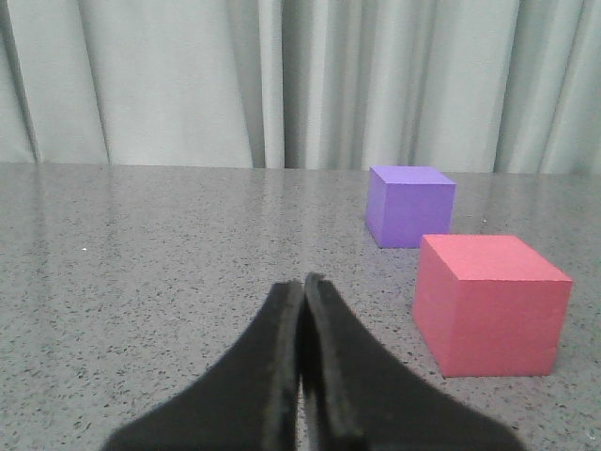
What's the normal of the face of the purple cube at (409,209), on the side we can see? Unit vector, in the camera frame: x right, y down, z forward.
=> [0.07, 0.38, -0.92]
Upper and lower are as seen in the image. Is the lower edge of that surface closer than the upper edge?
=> No
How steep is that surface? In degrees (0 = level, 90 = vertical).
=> 90°
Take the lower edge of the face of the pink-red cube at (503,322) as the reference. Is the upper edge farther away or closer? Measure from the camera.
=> Closer
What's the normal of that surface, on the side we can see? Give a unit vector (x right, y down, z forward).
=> [0.03, 0.36, -0.93]
